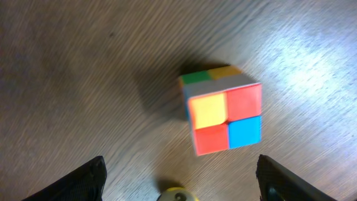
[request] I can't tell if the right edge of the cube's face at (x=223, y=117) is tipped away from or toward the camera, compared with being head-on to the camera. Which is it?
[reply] away
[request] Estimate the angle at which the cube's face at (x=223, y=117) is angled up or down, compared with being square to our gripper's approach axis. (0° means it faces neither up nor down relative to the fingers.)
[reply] 0 degrees
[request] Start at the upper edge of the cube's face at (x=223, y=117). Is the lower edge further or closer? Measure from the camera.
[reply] further
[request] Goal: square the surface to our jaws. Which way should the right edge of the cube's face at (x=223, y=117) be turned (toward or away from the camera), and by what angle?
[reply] turn it 7 degrees toward the camera
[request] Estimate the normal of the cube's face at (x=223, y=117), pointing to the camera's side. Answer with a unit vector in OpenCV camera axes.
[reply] x=0.12, y=0.42, z=-0.90
